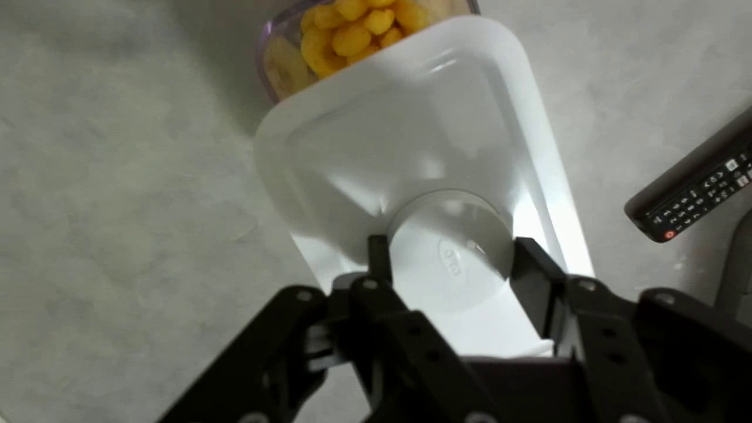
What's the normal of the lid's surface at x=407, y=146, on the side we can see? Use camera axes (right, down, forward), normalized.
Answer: x=-0.02, y=0.40, z=-0.92
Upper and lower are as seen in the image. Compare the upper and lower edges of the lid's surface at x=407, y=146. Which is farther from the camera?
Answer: Lower
